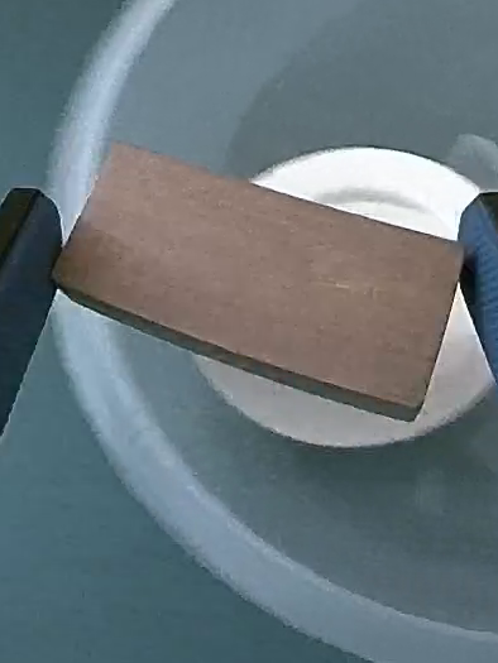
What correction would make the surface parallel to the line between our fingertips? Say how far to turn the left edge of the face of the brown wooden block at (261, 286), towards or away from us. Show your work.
Normal (right, down, forward): x=-0.11, y=-0.20, z=-0.97
Line between the fingertips: x=1.00, y=0.00, z=0.00
Result: Turn it 6° towards us.

